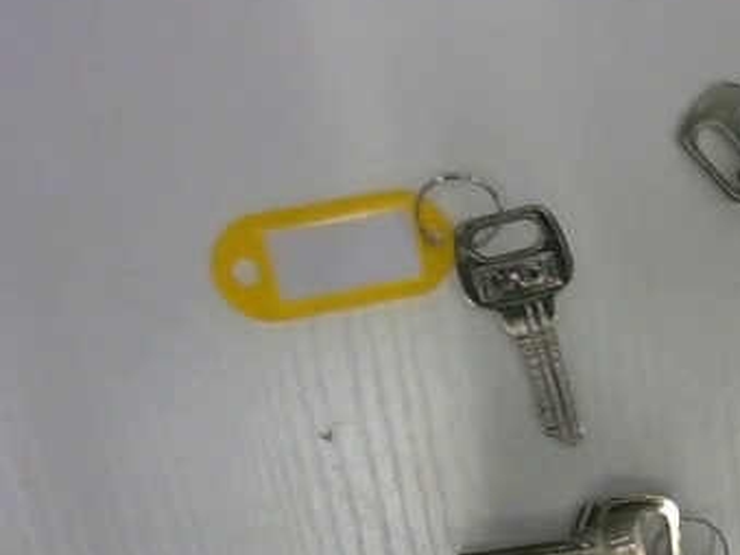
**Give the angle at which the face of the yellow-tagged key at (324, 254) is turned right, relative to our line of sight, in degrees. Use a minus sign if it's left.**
-14

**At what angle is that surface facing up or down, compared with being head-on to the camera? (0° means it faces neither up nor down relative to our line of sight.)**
Up by 6 degrees.

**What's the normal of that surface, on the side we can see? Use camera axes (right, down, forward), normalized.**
(-0.19, -0.08, -0.98)

